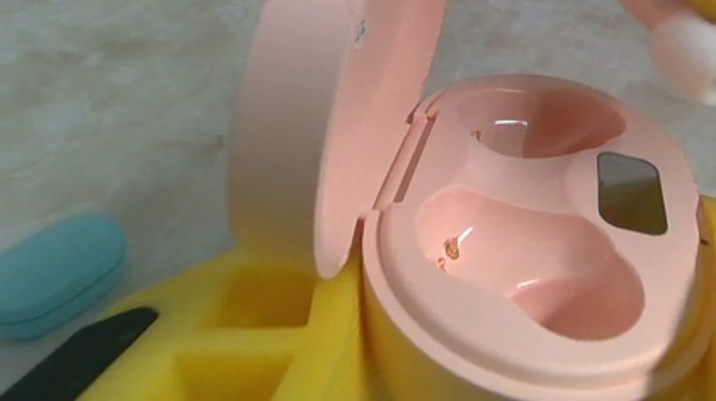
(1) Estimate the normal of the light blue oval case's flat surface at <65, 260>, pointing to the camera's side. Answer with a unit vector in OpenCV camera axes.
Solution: [0.04, -0.68, -0.73]
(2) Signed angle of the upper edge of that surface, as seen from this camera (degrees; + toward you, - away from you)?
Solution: -41
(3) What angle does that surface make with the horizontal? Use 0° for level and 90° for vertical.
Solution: 1 degree
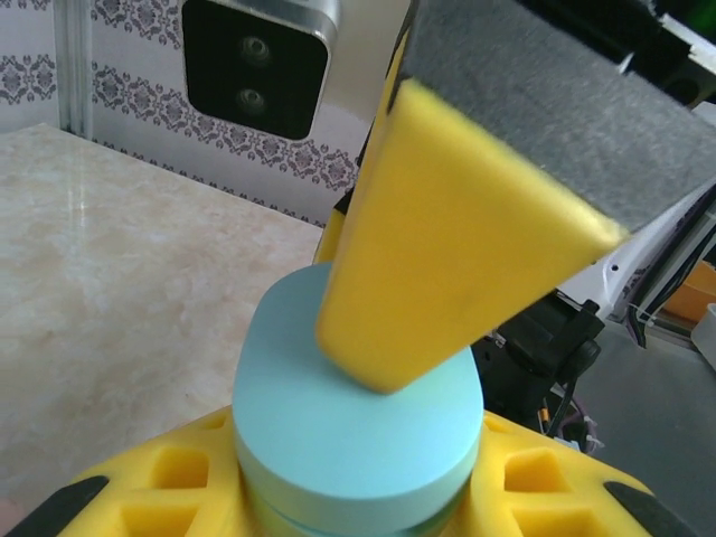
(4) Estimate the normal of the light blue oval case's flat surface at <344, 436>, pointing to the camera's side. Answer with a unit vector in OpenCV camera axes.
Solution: [0.08, -0.78, -0.62]
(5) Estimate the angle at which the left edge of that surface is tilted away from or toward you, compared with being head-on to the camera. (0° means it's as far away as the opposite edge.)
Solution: 4 degrees toward me
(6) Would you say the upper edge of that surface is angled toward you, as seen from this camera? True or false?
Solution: false
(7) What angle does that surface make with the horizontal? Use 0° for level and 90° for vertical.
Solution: 14 degrees
